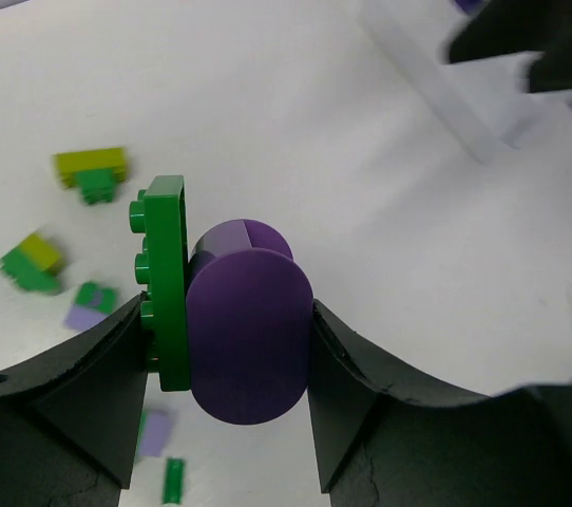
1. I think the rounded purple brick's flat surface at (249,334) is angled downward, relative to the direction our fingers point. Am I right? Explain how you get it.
Normal (right, down, forward): x=0.19, y=0.30, z=-0.93
Fingers: x=-0.05, y=-0.77, z=0.64
Result: No
